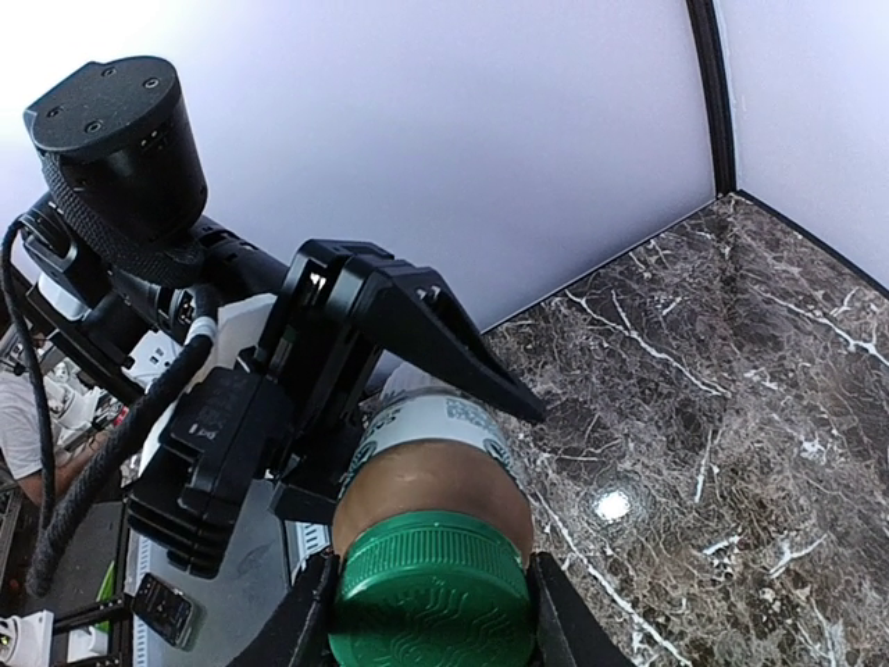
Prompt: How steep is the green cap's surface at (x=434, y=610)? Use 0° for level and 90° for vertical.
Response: 54°

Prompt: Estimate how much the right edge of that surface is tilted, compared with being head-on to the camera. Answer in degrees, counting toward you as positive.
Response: -1

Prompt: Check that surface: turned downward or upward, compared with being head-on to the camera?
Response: Downward

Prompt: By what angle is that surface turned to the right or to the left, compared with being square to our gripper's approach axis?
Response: 1° to the right

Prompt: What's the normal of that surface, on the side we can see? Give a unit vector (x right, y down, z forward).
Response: (0.04, 0.08, -1.00)

